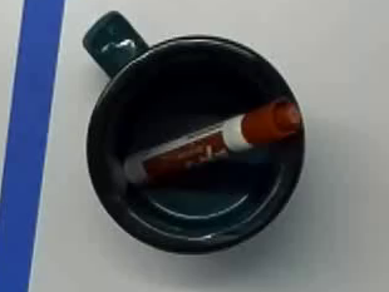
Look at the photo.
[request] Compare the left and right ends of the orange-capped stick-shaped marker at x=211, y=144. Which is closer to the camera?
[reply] The right end
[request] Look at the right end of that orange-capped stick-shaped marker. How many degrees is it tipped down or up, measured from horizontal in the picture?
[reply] 20° up
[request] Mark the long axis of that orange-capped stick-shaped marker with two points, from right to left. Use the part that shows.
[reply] x=299, y=111 and x=125, y=176
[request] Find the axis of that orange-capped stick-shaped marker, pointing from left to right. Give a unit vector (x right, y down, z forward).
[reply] x=0.75, y=-0.28, z=-0.60
